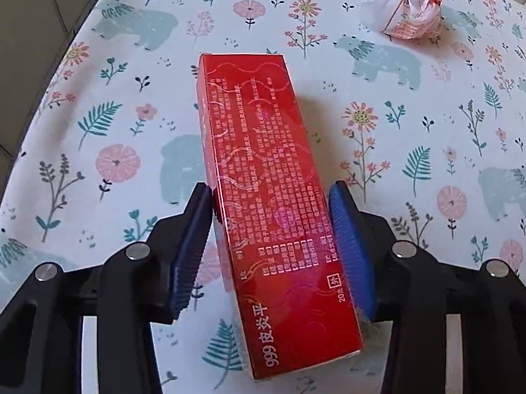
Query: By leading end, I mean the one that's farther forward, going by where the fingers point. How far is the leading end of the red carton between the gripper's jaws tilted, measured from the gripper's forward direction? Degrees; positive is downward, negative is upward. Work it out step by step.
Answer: Ends: upper 239,46; lower 306,370
Axis, lower to upper (right, down, forward): x=-0.18, y=-0.93, z=0.32
Fingers: x=0.02, y=-0.51, z=0.86
Result: -41
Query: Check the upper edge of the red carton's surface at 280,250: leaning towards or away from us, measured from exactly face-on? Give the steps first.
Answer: Normal (right, down, forward): x=0.17, y=-0.36, z=-0.92
Result: away
